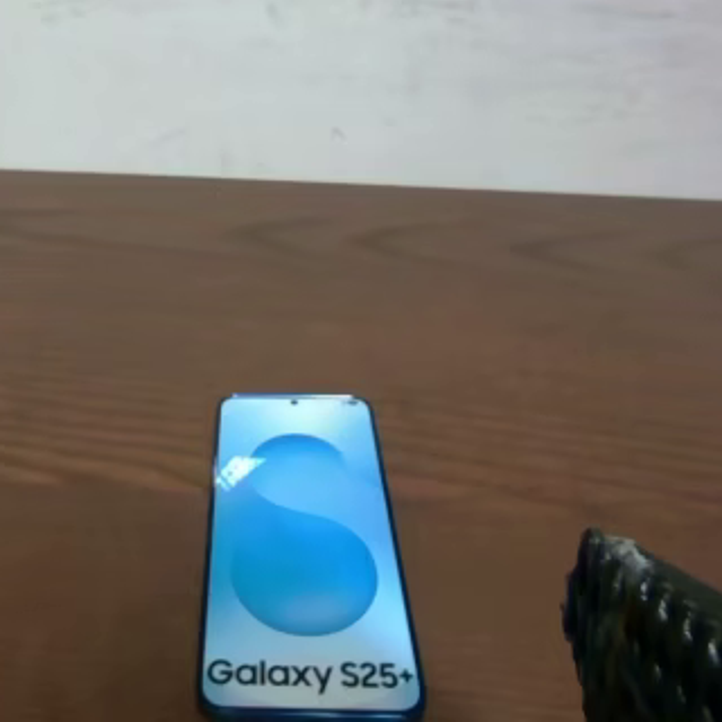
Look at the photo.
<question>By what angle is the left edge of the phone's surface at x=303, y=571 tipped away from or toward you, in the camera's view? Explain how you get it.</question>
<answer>Normal (right, down, forward): (0.09, -0.80, -0.59)
Result: 4 degrees toward</answer>
